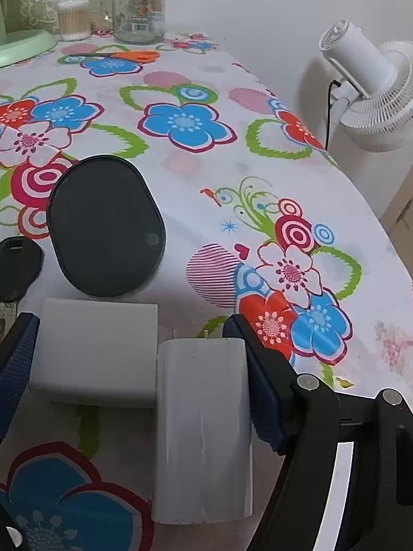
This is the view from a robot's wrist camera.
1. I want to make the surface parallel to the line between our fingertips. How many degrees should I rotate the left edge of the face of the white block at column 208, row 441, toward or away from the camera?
0 degrees
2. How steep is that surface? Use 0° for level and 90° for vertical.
1 degree
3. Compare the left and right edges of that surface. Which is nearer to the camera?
Left
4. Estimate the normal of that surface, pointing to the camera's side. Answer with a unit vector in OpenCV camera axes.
[0.19, -0.56, -0.81]
